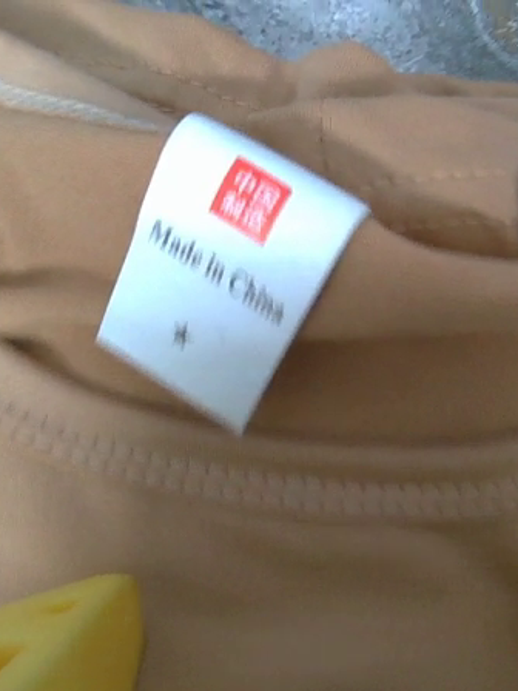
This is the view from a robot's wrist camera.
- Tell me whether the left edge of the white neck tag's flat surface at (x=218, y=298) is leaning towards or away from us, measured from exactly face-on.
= Away
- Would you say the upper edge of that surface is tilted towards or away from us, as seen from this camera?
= Towards
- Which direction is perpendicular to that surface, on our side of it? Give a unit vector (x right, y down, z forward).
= x=-0.41, y=0.28, z=-0.87
